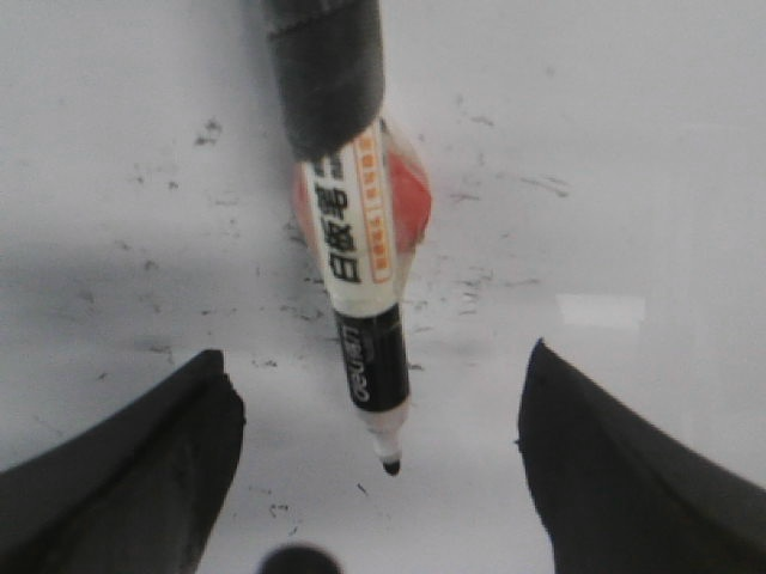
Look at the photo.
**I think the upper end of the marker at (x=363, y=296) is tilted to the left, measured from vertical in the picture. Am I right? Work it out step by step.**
Ends: upper (x=338, y=124); lower (x=389, y=474)
Result: Yep

